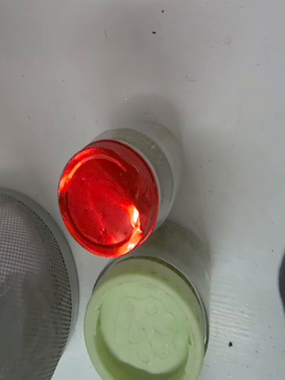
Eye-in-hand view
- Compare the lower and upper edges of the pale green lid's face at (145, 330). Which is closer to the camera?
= The upper edge.
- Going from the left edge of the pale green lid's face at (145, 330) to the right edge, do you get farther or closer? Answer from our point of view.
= Closer.
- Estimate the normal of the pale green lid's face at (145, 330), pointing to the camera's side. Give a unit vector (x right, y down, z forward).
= (-0.20, 0.27, -0.94)
